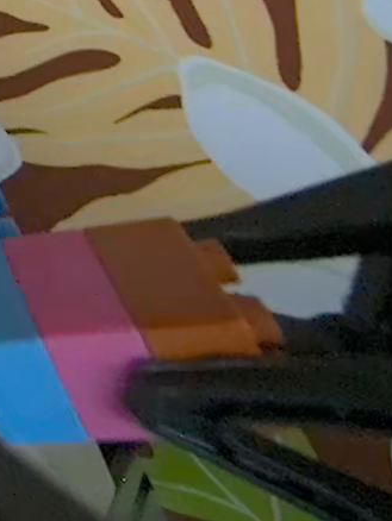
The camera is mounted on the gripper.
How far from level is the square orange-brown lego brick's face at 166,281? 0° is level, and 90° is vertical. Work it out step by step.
Normal (right, down, forward): [-0.14, -0.69, -0.71]
Up: [0.96, -0.27, -0.10]
Result: 83 degrees
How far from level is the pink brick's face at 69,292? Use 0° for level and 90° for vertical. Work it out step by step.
Normal (right, down, forward): [-0.17, -0.69, -0.70]
Up: [0.96, -0.27, -0.10]
Result: 84 degrees
